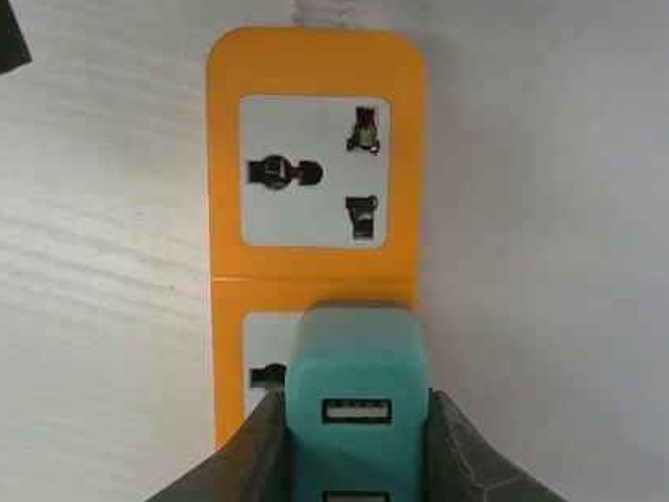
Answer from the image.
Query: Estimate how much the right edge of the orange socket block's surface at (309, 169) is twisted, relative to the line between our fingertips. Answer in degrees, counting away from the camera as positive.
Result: 3
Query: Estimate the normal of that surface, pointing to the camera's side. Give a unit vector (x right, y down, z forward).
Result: (0.01, 0.15, -0.99)
